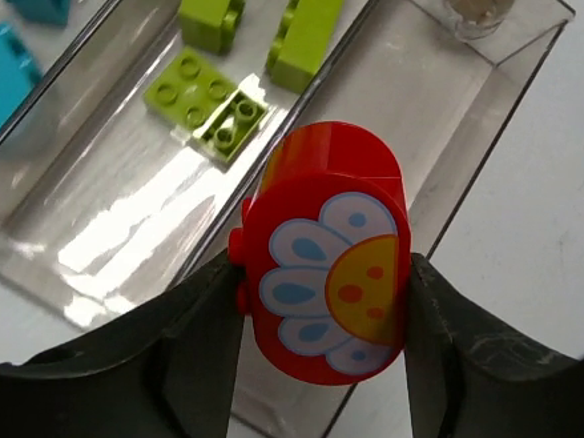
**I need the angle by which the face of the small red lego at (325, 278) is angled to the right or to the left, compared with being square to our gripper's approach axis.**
0°

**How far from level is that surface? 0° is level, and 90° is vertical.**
33°

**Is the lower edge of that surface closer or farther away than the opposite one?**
farther away

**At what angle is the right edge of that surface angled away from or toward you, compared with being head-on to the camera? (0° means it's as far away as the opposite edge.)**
toward me by 2°

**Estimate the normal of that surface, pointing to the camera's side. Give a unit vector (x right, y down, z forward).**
(-0.09, 0.41, -0.90)

